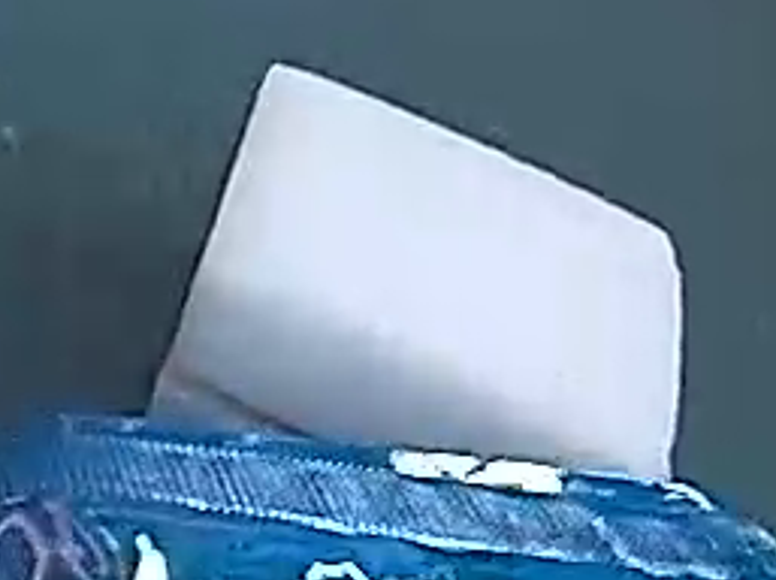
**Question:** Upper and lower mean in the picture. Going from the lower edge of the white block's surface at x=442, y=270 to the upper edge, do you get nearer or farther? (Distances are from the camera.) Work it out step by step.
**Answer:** Normal (right, down, forward): (0.37, -0.71, -0.59)
Result: farther

